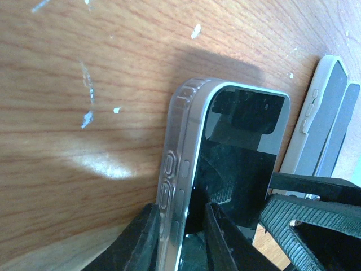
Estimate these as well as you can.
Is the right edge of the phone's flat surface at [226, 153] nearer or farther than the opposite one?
Farther
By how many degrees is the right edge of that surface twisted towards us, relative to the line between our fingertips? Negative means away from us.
-34
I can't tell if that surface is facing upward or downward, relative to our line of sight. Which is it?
Down
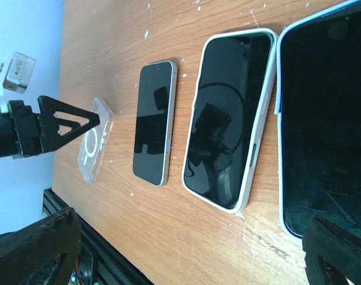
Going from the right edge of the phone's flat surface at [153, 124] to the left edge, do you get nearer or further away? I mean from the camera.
Further away
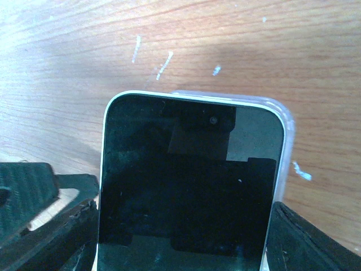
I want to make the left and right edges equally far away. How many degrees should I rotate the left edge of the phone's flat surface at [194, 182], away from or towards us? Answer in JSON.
{"turn": "towards", "degrees": 2}
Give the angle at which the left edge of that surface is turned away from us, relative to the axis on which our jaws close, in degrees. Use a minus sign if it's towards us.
5
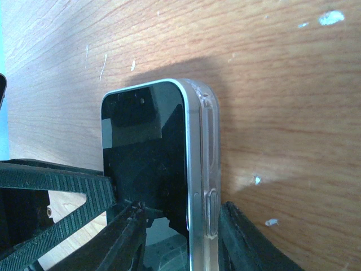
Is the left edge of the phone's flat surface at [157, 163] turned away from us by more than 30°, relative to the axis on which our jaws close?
Yep
